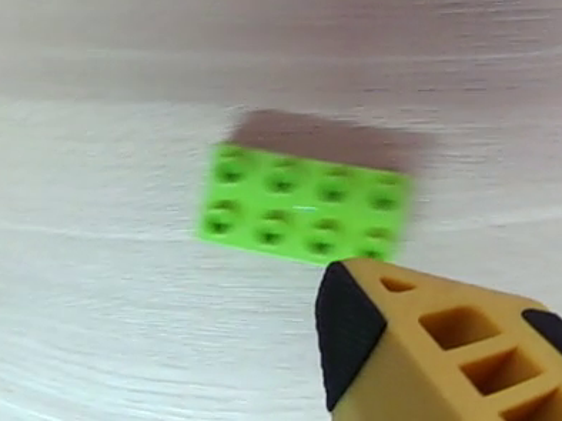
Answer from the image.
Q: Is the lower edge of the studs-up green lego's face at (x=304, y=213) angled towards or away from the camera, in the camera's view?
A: Away from the camera.
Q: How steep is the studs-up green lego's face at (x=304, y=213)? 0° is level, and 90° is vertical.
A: 2 degrees.
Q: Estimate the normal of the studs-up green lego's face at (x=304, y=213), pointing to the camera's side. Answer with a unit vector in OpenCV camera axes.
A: x=-0.12, y=0.16, z=-0.98
